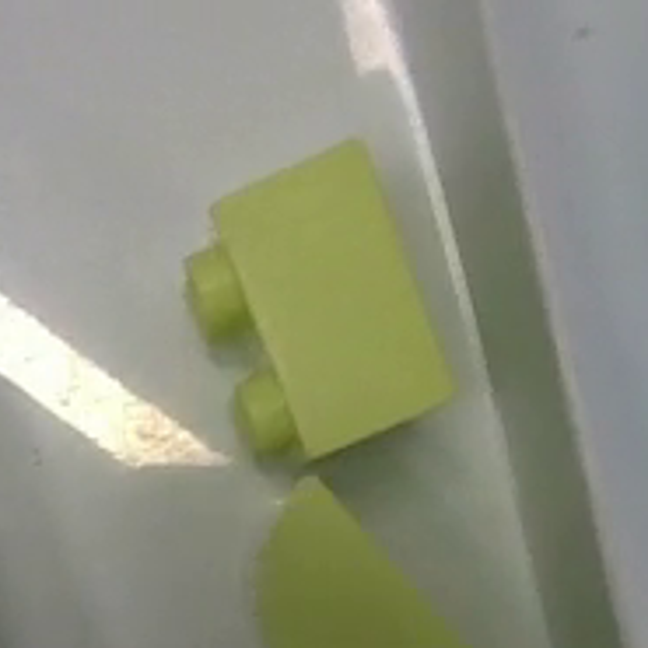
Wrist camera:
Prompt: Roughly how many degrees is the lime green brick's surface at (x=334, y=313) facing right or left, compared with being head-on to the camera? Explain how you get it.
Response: Normal (right, down, forward): (0.10, -0.17, -0.98)
Result: Right by 6 deg

